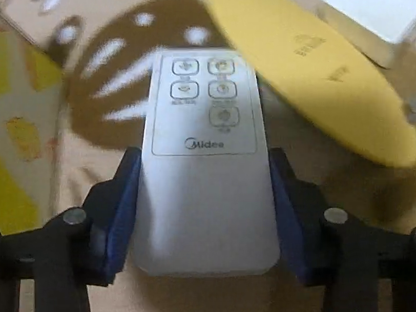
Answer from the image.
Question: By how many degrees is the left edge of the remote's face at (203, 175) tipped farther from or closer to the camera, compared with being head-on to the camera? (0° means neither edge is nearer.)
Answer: closer by 3 degrees

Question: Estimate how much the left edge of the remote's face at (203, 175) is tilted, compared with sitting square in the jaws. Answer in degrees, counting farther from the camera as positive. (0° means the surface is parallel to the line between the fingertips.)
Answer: -3

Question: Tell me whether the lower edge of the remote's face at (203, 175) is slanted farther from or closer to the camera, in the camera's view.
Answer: closer

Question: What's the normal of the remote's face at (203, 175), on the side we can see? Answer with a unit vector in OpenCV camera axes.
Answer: x=0.07, y=-0.44, z=-0.89

